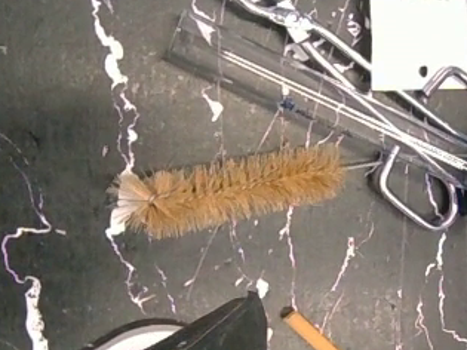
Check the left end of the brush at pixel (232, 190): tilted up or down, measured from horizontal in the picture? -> down
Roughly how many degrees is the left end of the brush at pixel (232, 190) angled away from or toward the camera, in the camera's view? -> toward the camera by 16 degrees
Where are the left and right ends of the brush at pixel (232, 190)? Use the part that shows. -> (112, 217) and (343, 166)
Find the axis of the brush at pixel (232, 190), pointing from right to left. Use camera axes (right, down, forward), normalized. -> [-0.94, 0.22, -0.27]
